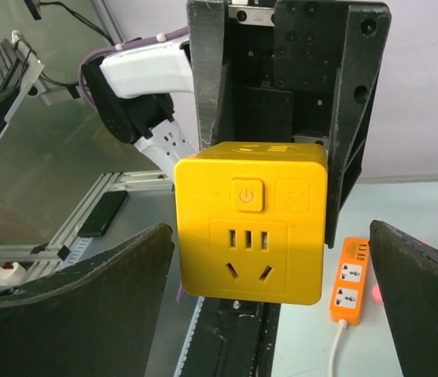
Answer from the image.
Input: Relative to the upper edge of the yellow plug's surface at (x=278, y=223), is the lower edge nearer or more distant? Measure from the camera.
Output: more distant
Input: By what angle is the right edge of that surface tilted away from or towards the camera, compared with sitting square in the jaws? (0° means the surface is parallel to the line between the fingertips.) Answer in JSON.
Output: {"direction": "towards", "degrees": 7}
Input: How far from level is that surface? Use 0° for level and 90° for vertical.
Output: 60 degrees
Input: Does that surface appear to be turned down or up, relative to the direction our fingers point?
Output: up
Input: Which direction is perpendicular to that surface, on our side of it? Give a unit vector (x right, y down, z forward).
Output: x=-0.27, y=0.21, z=-0.94
